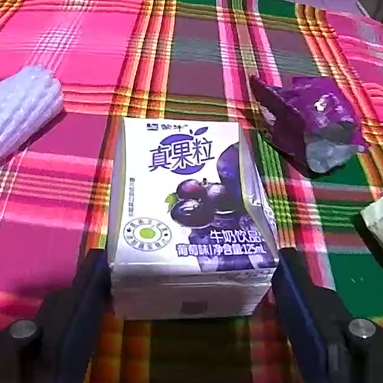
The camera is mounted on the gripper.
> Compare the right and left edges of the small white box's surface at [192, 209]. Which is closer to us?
left
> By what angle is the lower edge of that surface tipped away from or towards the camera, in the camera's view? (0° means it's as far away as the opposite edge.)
towards by 38 degrees
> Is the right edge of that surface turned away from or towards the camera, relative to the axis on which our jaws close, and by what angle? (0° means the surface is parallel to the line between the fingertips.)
away by 8 degrees
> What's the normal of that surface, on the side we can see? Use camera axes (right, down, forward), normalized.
[0.15, -0.65, -0.75]
